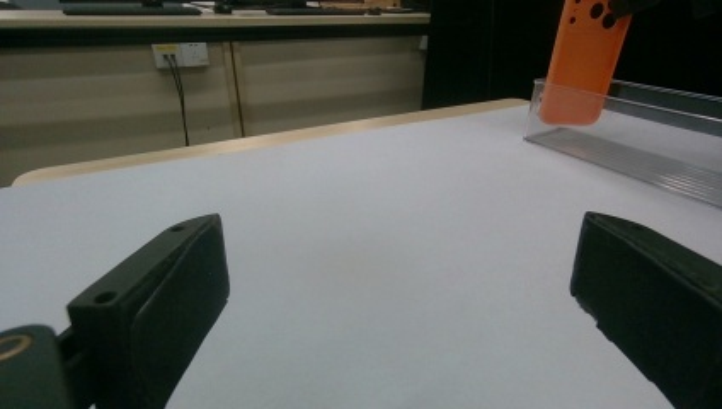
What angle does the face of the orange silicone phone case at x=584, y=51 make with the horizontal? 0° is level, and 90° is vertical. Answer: 85°
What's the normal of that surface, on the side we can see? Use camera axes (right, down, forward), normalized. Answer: x=-0.28, y=0.38, z=-0.88
